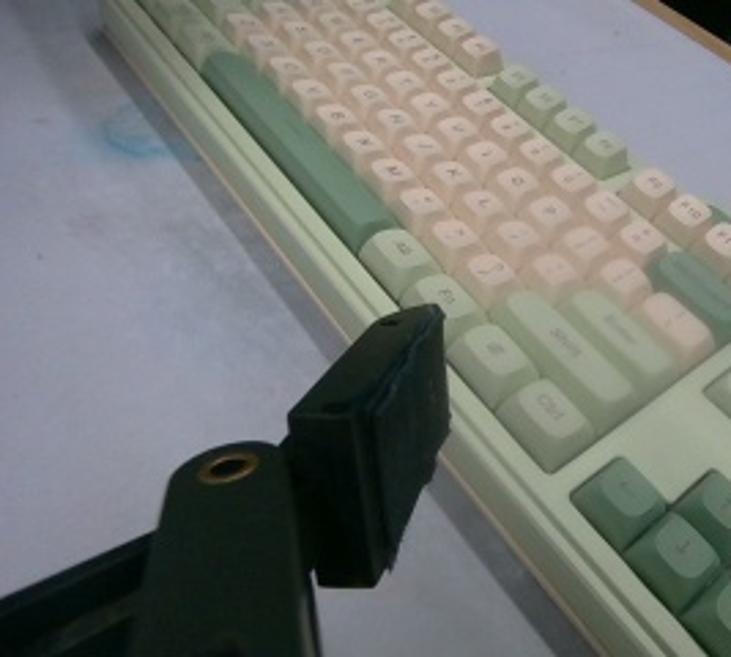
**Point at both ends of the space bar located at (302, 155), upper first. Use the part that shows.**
(213, 54) and (378, 241)

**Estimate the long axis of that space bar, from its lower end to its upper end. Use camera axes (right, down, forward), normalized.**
[-0.49, -0.65, 0.58]

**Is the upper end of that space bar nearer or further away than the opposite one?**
Further away

